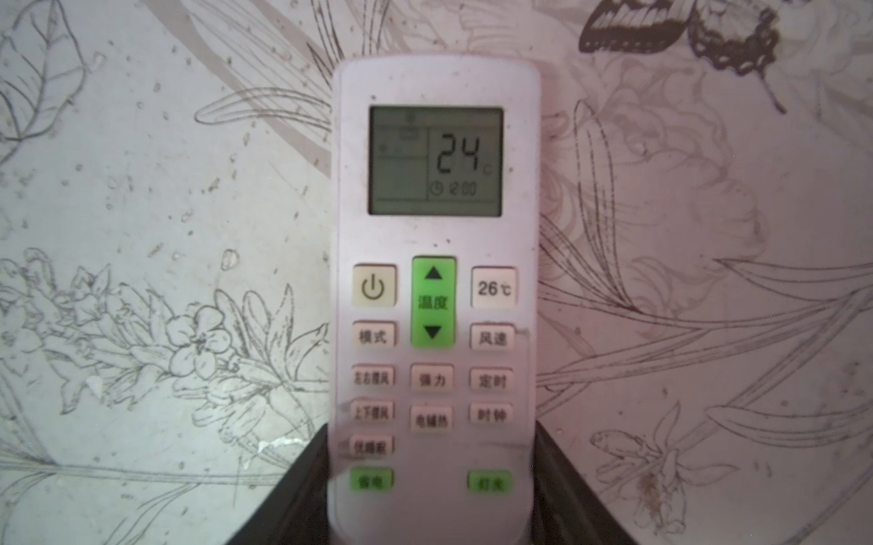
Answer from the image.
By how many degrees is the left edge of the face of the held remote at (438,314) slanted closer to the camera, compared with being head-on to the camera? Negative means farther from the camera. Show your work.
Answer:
Normal (right, down, forward): [0.03, 0.02, -1.00]
Result: 2
